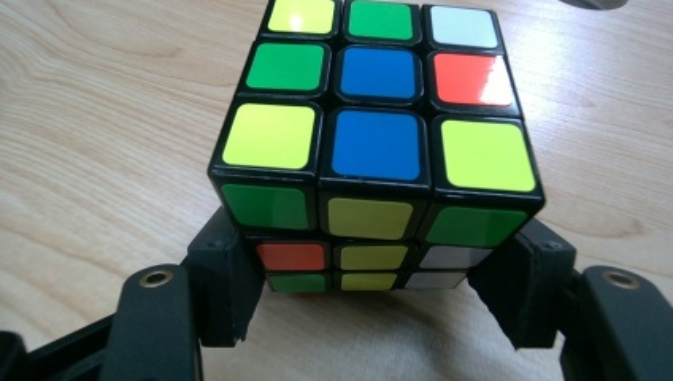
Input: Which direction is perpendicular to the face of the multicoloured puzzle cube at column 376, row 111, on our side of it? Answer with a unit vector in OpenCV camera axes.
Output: [0.02, -0.49, -0.87]
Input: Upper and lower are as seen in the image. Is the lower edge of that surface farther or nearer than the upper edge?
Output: nearer
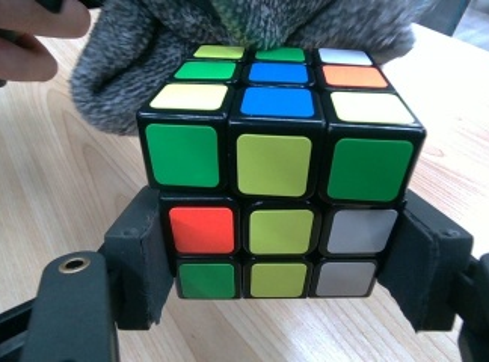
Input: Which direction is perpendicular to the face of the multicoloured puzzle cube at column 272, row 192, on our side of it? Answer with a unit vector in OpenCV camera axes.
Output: [-0.06, 0.56, -0.83]
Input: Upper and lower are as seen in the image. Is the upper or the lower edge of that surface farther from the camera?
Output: the lower edge
